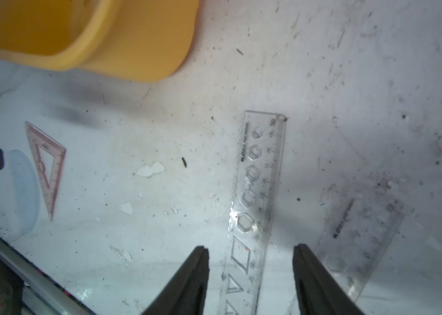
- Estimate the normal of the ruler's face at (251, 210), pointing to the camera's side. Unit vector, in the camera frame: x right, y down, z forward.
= (-0.46, 0.06, -0.89)
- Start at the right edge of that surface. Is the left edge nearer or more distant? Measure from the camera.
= More distant
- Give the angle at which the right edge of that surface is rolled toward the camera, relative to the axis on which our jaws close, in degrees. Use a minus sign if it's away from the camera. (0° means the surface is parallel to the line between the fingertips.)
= 18
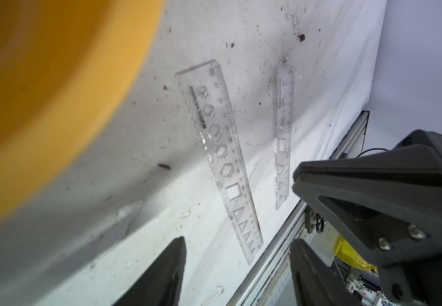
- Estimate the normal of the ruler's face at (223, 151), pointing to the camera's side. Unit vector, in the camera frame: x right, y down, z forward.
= (0.62, 0.26, -0.74)
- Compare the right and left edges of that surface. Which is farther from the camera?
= Right
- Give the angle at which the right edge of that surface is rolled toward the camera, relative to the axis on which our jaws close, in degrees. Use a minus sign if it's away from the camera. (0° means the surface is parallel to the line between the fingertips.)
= -45
